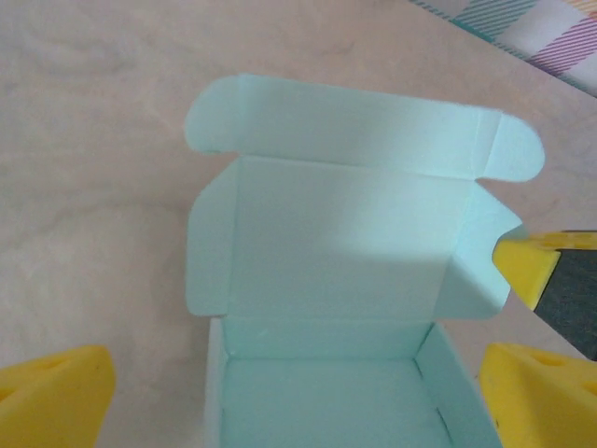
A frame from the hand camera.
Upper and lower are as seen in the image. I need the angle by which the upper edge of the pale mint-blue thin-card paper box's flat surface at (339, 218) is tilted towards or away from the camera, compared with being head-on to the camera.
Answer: 25° towards.
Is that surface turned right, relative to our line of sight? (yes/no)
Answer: Yes.
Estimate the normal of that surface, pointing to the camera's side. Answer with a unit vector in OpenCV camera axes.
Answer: [0.19, 0.42, -0.89]
